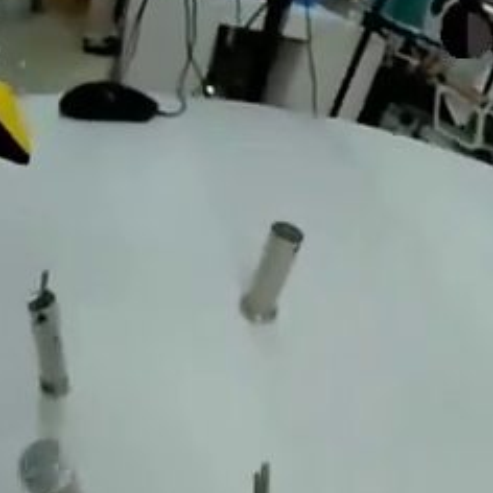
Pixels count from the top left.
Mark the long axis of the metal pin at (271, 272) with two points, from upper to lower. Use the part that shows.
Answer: (290, 224) and (252, 321)
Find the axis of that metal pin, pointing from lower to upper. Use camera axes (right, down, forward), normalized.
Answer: x=0.25, y=-0.78, z=-0.58
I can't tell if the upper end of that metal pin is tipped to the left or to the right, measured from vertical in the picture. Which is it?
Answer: Right
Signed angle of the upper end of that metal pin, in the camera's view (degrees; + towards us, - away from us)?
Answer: 38
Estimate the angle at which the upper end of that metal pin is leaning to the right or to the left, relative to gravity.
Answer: 0°
